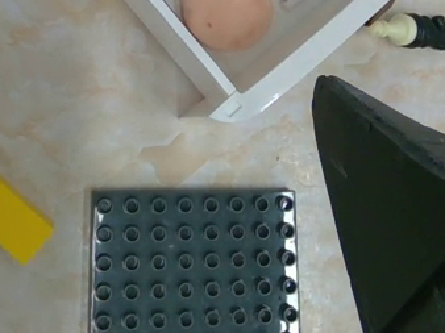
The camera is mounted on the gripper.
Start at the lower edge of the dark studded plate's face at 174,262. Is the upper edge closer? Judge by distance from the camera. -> Yes
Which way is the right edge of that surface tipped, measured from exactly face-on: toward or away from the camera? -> Away from the camera
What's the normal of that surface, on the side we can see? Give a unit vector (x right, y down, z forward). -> x=0.28, y=0.08, z=-0.96
